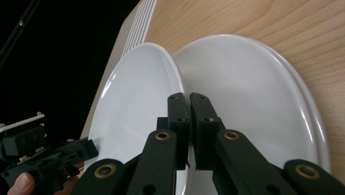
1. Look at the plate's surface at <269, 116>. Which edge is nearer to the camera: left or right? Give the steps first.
Normal (right, down, forward): x=-0.82, y=-0.27, z=-0.51
Result: The right edge.
